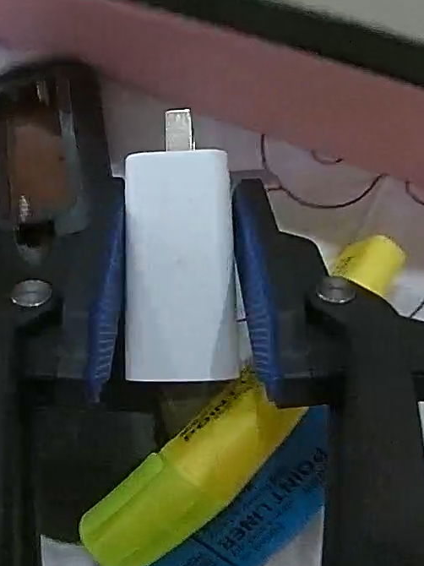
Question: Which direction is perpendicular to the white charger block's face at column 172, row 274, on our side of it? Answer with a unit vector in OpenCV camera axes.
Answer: [-0.04, -0.04, -1.00]

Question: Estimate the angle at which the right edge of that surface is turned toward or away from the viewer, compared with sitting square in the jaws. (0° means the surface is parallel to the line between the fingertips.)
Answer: 6° toward the viewer

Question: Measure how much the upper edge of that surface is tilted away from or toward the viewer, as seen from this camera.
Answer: 3° away from the viewer

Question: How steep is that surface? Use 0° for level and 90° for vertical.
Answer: 7°

